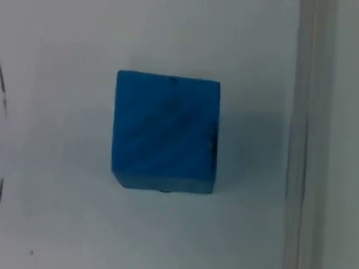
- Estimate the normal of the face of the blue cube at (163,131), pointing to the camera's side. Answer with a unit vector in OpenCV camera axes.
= [-0.02, -0.32, -0.95]
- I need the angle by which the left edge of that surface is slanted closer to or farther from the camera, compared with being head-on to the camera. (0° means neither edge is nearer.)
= Farther from the camera by 3 degrees.
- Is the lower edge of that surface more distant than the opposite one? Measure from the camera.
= No.
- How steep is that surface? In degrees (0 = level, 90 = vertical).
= 0 degrees.
